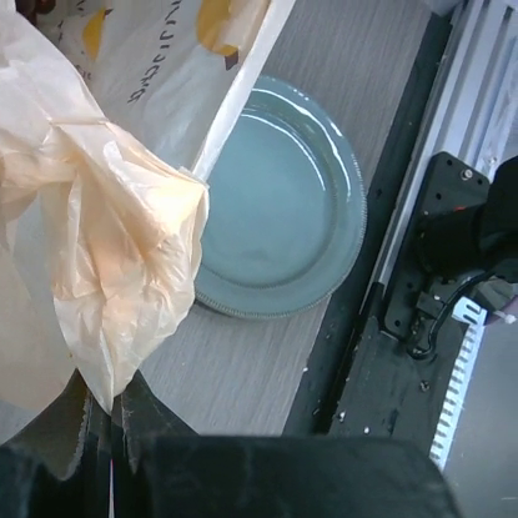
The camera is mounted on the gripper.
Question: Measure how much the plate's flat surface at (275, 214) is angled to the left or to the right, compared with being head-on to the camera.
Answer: 31 degrees to the right

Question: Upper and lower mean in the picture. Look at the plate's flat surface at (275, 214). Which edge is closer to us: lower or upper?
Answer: The lower edge

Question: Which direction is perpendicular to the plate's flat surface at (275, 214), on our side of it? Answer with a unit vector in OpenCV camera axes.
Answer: x=0.47, y=-0.21, z=-0.86

